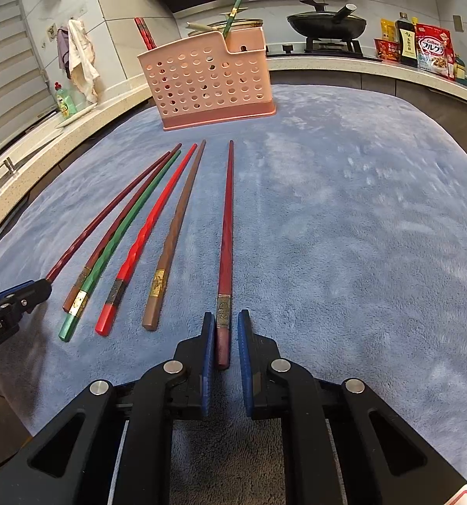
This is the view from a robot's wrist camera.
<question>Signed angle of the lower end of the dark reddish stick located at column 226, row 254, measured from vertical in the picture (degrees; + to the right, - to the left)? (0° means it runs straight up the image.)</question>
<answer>-2</answer>
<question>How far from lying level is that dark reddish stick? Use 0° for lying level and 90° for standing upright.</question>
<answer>1 degree</answer>
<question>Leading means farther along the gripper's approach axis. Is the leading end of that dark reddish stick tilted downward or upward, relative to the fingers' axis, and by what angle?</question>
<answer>up by 37 degrees</answer>
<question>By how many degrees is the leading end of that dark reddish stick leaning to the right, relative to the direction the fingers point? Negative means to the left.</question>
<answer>2</answer>
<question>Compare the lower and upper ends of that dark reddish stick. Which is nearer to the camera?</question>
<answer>lower</answer>
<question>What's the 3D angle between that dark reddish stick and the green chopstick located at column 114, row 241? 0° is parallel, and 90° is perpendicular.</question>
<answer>12 degrees</answer>
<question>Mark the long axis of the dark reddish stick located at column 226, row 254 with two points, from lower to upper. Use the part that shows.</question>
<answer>column 222, row 369 and column 231, row 140</answer>
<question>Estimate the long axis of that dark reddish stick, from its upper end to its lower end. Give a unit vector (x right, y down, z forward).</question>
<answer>(-0.01, 0.76, -0.65)</answer>
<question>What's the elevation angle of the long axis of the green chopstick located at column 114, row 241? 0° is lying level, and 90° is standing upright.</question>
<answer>1 degree</answer>
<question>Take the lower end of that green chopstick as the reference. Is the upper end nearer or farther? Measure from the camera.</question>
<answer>farther</answer>
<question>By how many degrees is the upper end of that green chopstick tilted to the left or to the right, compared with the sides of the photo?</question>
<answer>right by 32 degrees</answer>
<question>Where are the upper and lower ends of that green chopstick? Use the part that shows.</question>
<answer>column 180, row 150 and column 62, row 340</answer>
